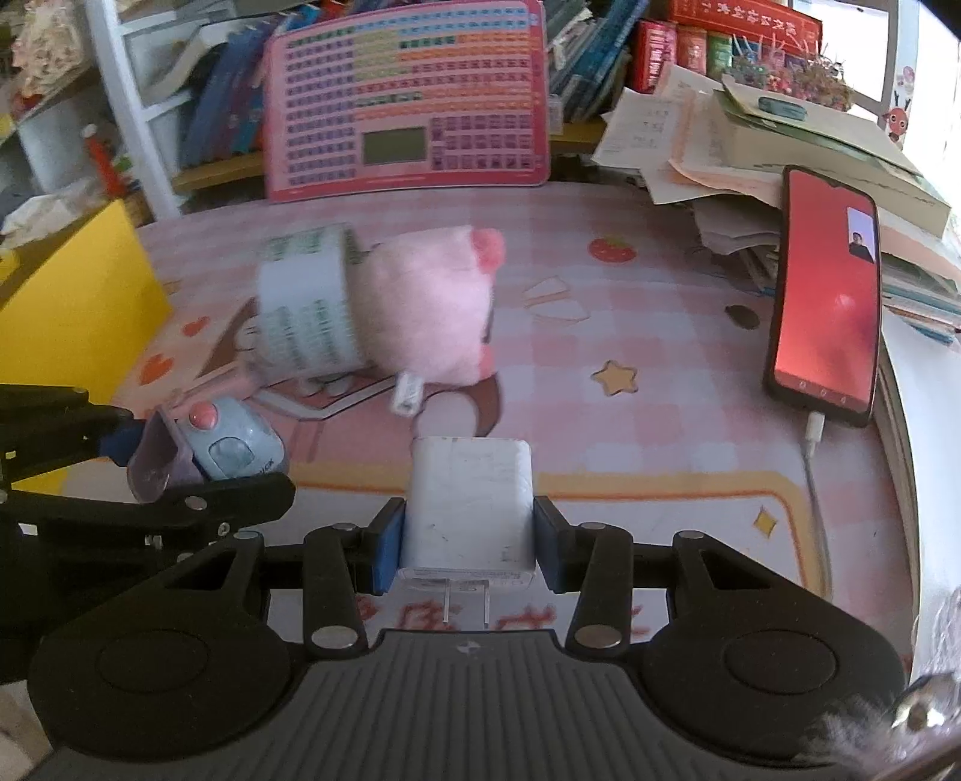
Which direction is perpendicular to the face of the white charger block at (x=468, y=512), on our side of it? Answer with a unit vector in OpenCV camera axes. (0.02, -0.62, -0.78)
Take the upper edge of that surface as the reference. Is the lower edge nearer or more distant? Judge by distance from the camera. Nearer
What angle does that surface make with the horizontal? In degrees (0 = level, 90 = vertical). 6 degrees
